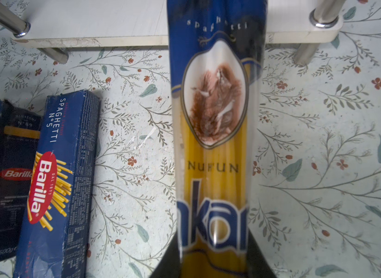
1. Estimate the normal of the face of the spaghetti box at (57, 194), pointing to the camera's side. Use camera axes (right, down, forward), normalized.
[0.01, -0.33, -0.94]
